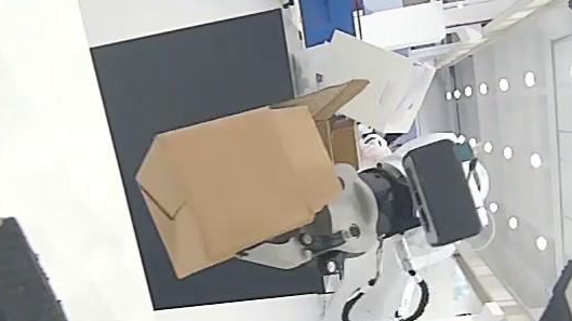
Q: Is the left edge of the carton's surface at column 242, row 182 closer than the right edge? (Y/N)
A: Y
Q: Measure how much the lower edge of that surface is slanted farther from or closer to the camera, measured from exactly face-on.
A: Closer to the camera by 19 degrees.
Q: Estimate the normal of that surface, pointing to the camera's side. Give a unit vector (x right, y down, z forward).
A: (0.43, -0.33, -0.84)
